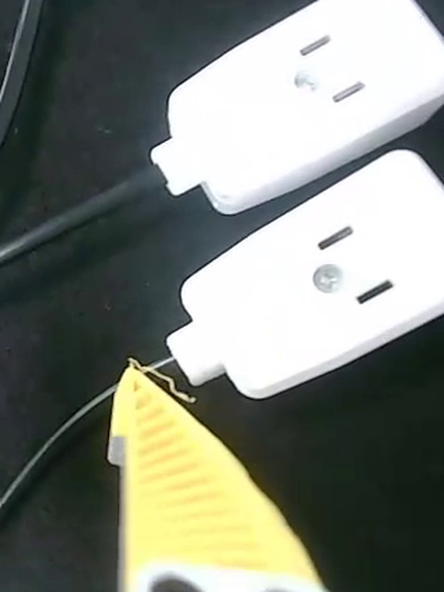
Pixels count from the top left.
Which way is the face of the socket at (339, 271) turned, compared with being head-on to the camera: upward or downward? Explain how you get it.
Normal (right, down, forward): x=0.02, y=-0.13, z=-0.99
Result: up

